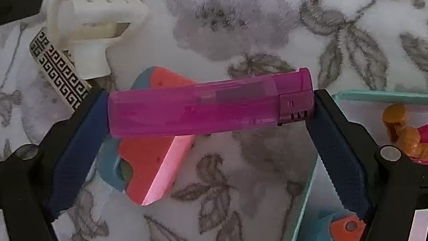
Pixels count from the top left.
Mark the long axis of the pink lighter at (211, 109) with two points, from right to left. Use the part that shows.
(313, 92) and (108, 118)
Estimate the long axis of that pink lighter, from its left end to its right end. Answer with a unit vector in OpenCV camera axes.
x=0.99, y=-0.12, z=-0.12
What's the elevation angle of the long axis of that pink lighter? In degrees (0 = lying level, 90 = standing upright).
3 deg.
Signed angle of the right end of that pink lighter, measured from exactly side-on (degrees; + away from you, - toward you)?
-8
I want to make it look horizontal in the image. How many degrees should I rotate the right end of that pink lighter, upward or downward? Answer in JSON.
{"turn": "down", "degrees": 7}
